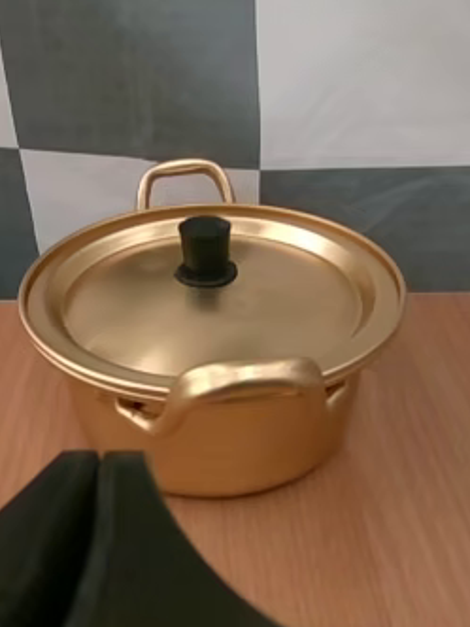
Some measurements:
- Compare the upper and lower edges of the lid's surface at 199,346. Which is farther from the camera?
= The upper edge
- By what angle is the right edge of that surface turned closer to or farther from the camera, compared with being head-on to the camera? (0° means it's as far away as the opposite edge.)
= 2° closer to the camera
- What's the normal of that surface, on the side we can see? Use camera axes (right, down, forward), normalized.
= [0.01, -0.84, -0.54]
